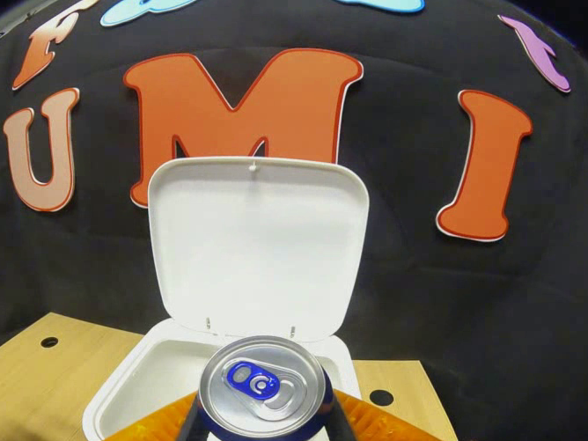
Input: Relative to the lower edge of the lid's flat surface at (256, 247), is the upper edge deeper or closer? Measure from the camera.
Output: closer
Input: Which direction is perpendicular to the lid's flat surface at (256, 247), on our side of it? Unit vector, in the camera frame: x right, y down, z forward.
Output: x=-0.06, y=0.20, z=-0.98
